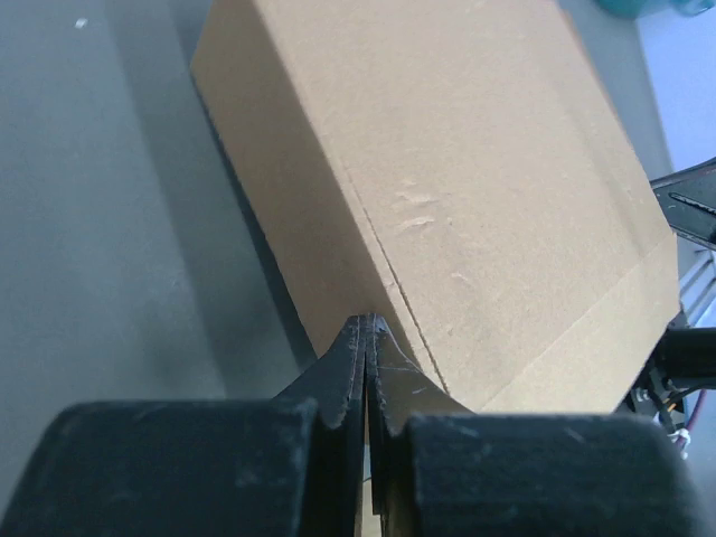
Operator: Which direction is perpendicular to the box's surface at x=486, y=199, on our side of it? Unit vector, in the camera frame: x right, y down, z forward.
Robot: [0.54, -0.25, -0.80]
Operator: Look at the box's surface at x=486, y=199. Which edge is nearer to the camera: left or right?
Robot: Left.
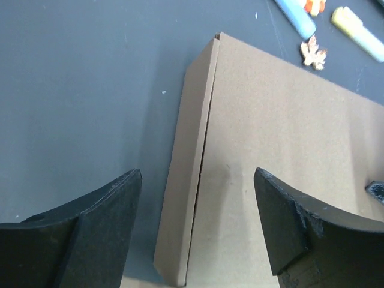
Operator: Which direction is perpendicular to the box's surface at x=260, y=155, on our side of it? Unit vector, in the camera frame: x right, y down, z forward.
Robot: [0.39, -0.16, -0.91]
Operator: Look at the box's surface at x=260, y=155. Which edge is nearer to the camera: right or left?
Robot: Left.
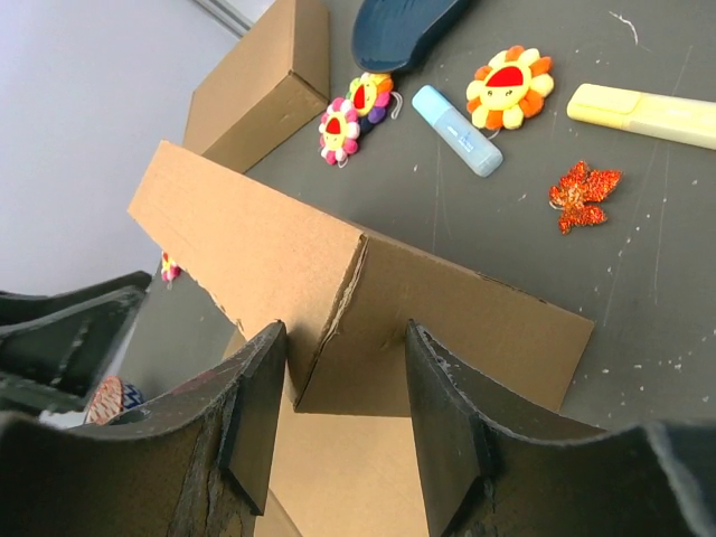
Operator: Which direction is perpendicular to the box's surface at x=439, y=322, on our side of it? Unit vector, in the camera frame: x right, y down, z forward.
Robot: [0.58, 0.27, -0.77]
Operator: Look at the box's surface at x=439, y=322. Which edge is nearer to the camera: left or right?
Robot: Left.
